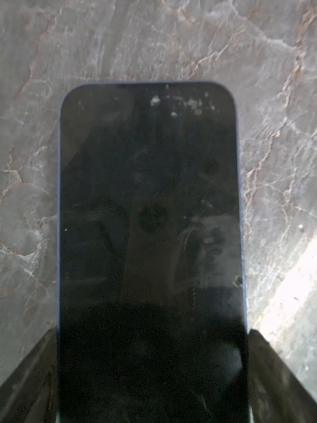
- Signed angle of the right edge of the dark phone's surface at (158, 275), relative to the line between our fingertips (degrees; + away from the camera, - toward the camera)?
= 0
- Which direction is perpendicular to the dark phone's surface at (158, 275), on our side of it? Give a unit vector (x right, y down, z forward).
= [0.03, -0.08, -1.00]
